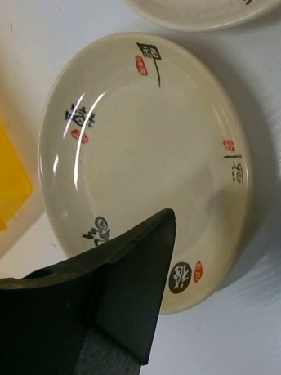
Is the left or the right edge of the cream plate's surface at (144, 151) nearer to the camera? Right.
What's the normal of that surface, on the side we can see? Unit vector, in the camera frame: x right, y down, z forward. [-0.69, 0.15, -0.71]
